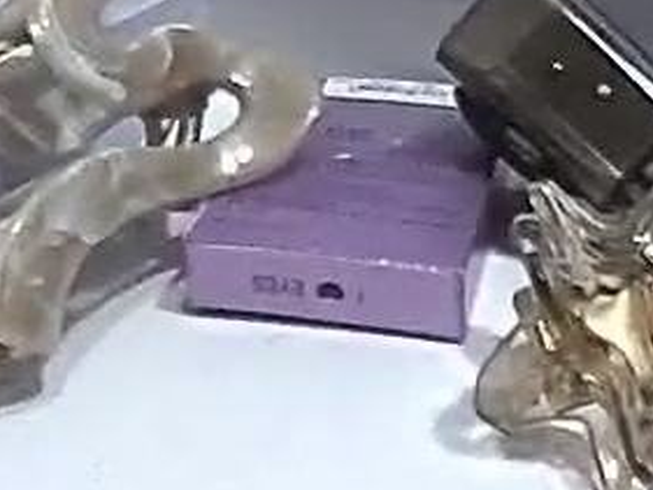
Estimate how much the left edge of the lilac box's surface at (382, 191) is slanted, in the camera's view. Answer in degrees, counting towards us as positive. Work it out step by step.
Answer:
Normal (right, down, forward): [-0.01, -0.88, -0.48]
Result: 2
